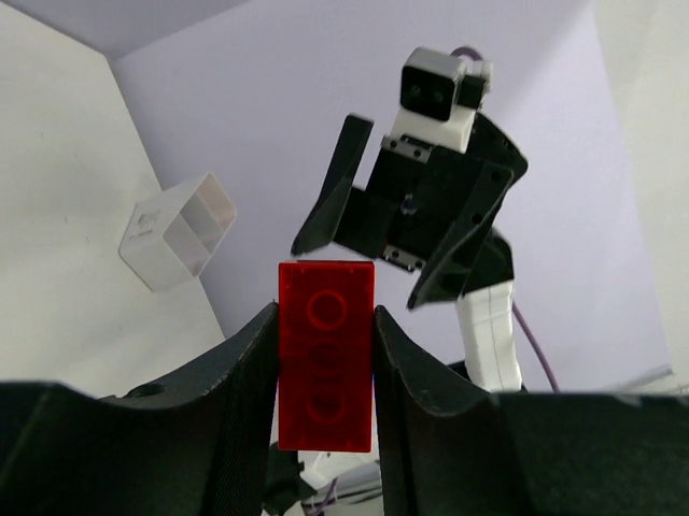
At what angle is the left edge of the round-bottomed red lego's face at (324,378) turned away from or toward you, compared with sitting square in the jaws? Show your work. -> Normal (right, down, forward): (0.05, 0.00, -1.00)
Line between the fingertips: (1.00, 0.01, 0.00)
Result: Toward by 3°.
